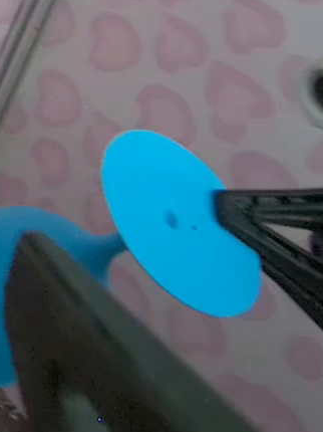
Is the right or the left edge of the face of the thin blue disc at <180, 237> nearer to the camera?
the left edge
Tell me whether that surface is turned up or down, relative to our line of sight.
up
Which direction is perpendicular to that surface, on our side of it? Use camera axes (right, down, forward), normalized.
x=0.67, y=-0.37, z=-0.65
